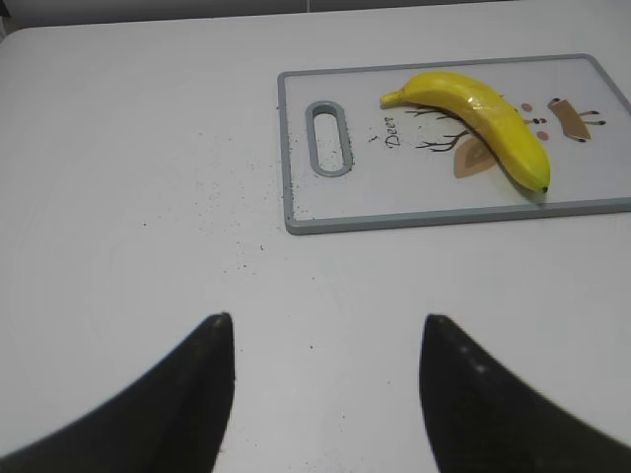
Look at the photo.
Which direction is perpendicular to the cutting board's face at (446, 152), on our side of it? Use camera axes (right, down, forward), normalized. (-0.05, -0.60, -0.80)
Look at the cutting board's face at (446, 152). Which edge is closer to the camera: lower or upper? lower
